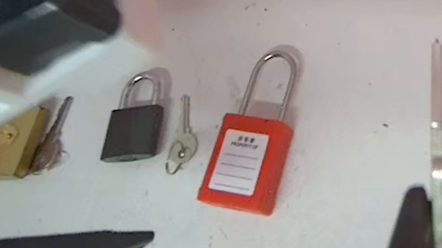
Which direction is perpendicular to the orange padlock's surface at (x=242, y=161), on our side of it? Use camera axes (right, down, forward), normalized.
(-0.42, -0.27, -0.87)
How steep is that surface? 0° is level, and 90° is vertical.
1°.
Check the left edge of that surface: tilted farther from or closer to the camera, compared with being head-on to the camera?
Farther from the camera.
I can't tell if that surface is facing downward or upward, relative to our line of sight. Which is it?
Upward.
